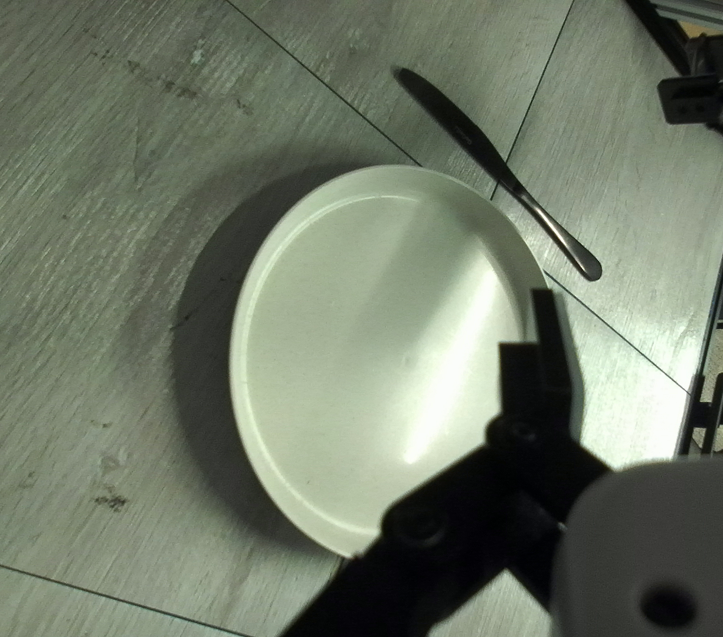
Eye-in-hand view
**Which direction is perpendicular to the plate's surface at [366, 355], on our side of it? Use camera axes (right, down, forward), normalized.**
(0.49, -0.09, -0.87)

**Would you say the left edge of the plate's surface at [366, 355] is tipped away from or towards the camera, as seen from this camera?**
Towards

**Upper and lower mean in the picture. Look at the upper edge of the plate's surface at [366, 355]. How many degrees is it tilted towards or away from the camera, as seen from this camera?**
3° away

